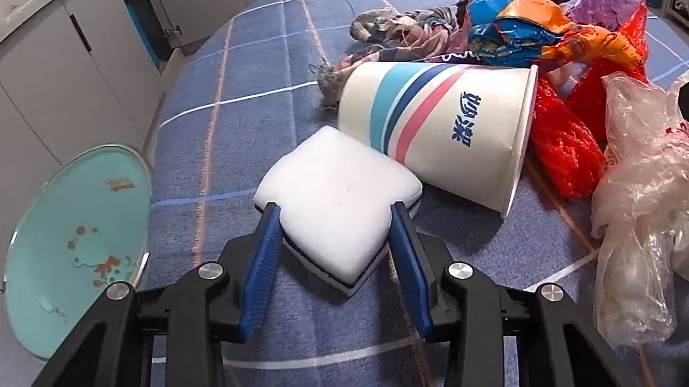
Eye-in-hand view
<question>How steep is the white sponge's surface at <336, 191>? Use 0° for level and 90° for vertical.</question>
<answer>6°</answer>
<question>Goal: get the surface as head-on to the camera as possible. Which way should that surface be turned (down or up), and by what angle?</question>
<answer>turn it down by 36°</answer>
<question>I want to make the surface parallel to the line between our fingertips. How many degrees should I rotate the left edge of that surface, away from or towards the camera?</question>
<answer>turn it towards the camera by 3°</answer>
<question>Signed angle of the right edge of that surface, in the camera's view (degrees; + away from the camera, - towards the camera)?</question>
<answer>-2</answer>
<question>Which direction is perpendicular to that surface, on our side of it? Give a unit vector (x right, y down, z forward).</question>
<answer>x=-0.01, y=-0.59, z=-0.81</answer>
